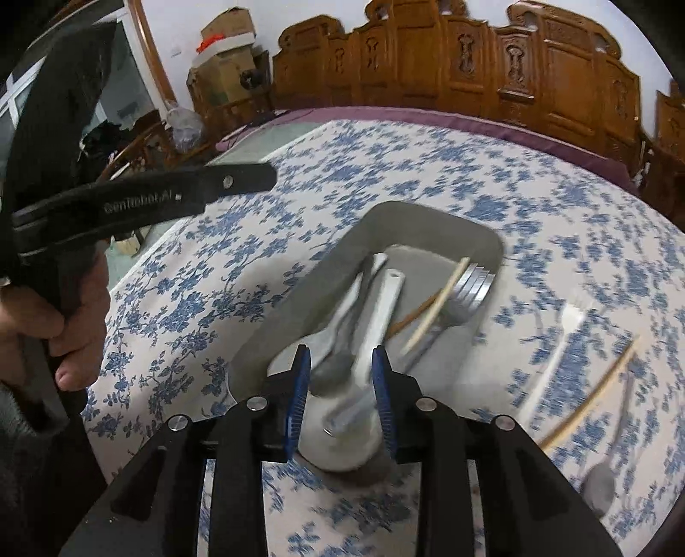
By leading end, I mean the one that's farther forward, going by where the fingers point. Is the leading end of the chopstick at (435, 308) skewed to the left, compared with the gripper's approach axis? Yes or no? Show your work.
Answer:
Ends: upper (466, 256); lower (402, 357)
Axis, lower to upper (right, down, forward): [0.63, -0.64, 0.44]
Fingers: [-0.01, -0.22, 0.98]
Result: No.
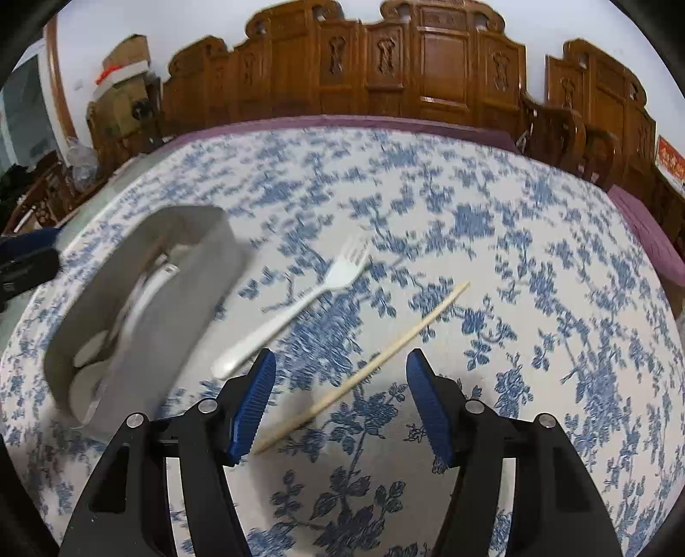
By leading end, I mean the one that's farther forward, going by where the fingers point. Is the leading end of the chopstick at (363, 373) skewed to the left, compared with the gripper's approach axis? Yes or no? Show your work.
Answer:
Ends: right (468, 281); left (249, 451)
Axis, left to right (right, down, forward): [0.78, -0.49, 0.38]
Fingers: [-0.01, -0.22, 0.98]
Result: No.
